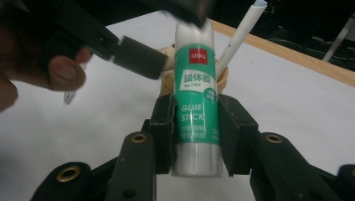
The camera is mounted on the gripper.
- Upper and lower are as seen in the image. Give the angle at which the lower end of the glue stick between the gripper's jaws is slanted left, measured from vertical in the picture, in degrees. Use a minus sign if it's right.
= -3
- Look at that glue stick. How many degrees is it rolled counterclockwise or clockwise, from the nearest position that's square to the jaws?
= 1° counterclockwise.
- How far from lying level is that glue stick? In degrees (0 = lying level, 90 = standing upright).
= 23°.
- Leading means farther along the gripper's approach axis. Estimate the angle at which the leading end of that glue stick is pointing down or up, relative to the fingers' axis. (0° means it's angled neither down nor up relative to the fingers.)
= 50° up.
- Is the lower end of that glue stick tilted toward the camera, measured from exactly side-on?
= Yes.
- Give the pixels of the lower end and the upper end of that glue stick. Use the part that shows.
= <200, 177> and <192, 20>
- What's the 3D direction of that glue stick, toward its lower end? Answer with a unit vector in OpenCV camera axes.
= (0.01, 0.92, -0.38)
